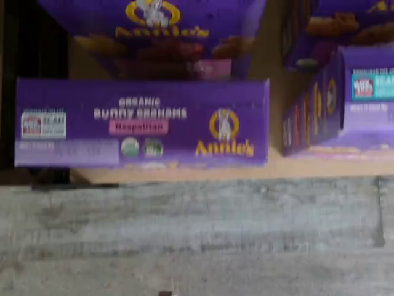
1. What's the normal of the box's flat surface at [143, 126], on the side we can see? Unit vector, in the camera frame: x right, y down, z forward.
[-0.07, -0.07, -0.99]
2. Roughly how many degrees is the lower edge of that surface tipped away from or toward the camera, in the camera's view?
toward the camera by 7°
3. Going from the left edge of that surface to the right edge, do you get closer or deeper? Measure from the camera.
closer
